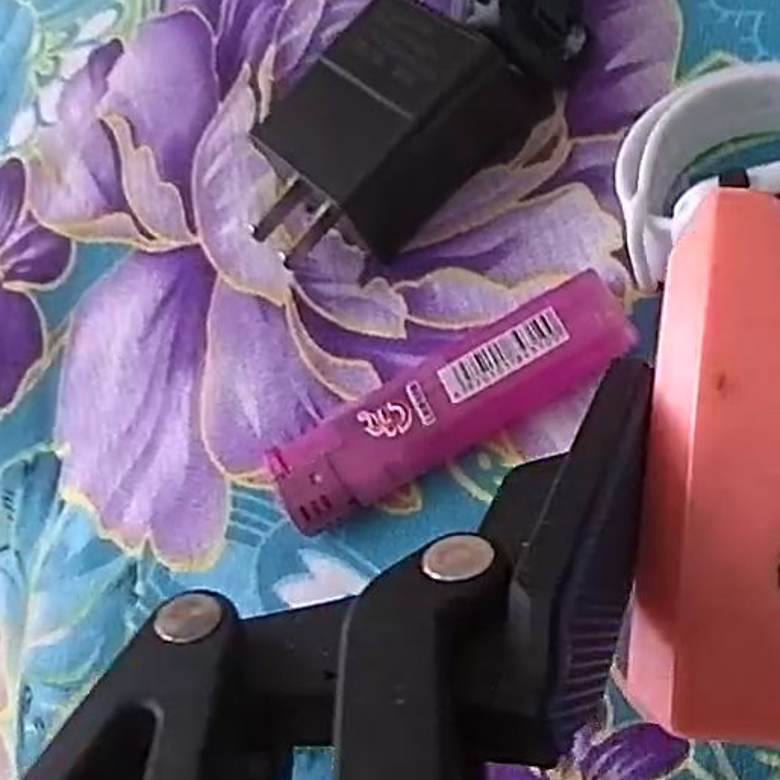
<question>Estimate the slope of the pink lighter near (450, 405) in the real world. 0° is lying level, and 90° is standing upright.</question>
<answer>2°</answer>
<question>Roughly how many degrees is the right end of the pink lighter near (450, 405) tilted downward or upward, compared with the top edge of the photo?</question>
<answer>31° up</answer>
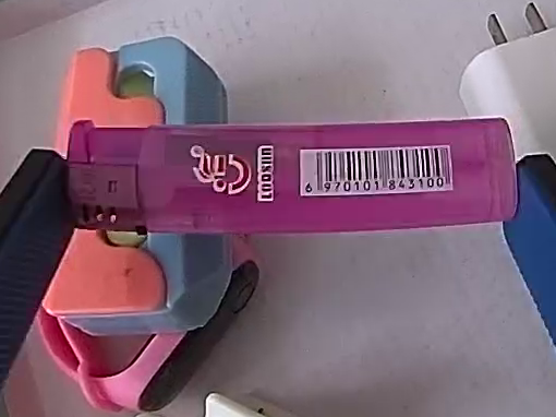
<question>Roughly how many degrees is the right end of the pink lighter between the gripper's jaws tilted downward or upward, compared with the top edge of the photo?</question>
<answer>2° up</answer>
